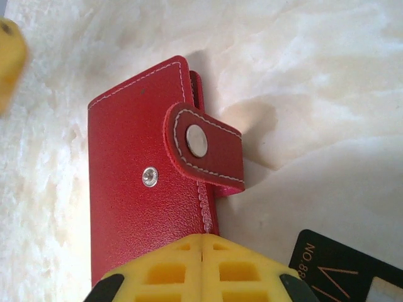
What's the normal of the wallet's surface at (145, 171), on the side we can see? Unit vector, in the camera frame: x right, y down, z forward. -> [-0.57, -0.14, -0.81]
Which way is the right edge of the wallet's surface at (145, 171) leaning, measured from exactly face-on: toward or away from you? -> Toward.
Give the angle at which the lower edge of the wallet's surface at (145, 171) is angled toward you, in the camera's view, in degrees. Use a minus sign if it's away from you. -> 6
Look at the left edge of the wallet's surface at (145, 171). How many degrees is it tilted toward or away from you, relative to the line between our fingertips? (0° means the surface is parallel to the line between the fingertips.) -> 35 degrees away.
